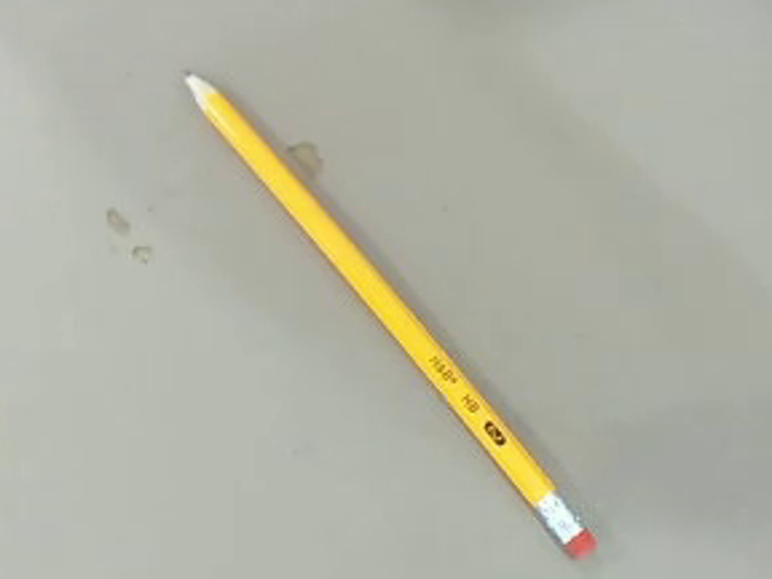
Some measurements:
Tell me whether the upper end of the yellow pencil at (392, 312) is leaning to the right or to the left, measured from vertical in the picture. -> left
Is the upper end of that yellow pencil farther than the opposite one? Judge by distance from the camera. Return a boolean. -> true
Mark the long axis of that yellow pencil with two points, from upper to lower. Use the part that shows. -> (189, 75) and (588, 555)
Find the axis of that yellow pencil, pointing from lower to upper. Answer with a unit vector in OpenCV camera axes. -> x=-0.61, y=-0.73, z=0.32
